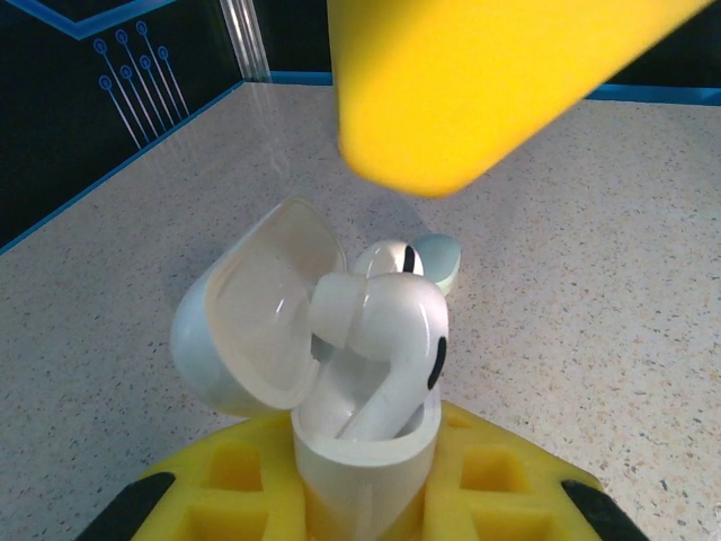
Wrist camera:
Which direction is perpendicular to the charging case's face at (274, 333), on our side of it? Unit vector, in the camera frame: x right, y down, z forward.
x=0.78, y=-0.53, z=-0.32
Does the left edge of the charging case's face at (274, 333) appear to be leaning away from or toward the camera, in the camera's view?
Toward the camera
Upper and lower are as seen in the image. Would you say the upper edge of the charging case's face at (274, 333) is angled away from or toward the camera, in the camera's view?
Away from the camera
